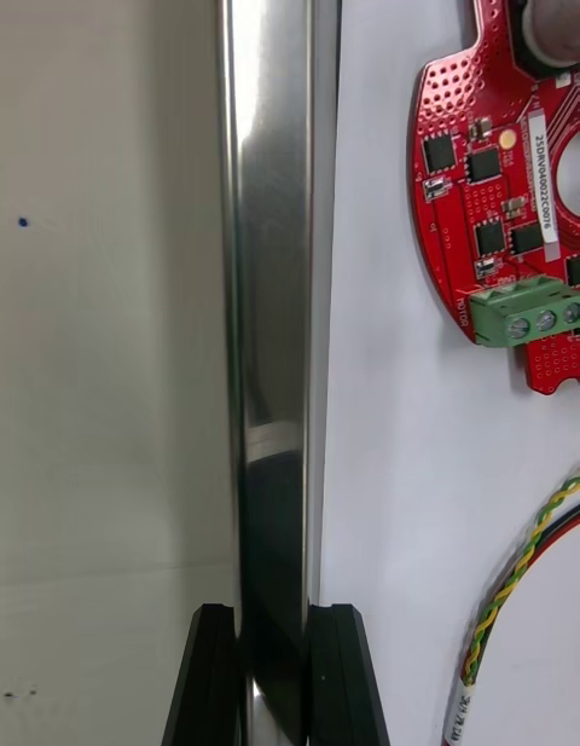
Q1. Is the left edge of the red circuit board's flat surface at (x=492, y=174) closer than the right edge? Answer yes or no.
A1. yes

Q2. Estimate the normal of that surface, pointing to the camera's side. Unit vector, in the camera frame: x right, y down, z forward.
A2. (0.19, 0.27, -0.94)

